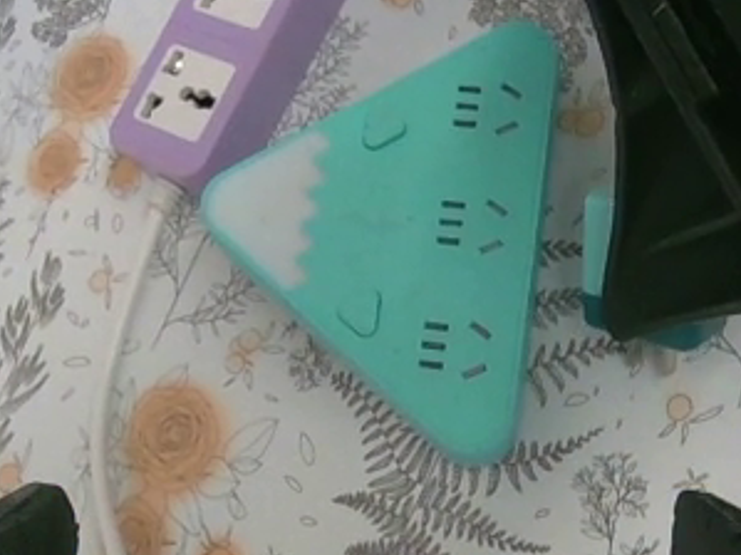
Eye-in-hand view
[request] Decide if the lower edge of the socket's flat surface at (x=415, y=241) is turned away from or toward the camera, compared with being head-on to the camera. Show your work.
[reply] Normal (right, down, forward): (-0.13, -0.30, -0.95)
Result: toward
